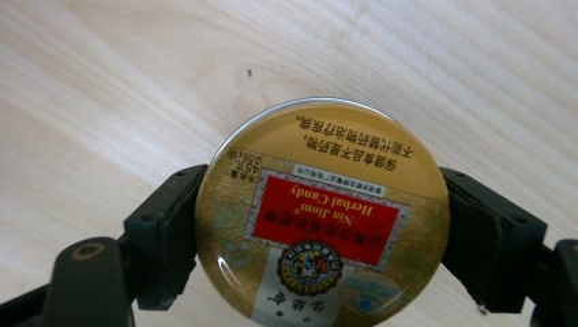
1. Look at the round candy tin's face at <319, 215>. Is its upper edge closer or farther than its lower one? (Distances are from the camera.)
Closer
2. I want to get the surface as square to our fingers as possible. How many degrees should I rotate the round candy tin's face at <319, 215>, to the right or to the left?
0°
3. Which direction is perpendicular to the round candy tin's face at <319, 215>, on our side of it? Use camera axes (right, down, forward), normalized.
(0.00, 0.22, -0.98)
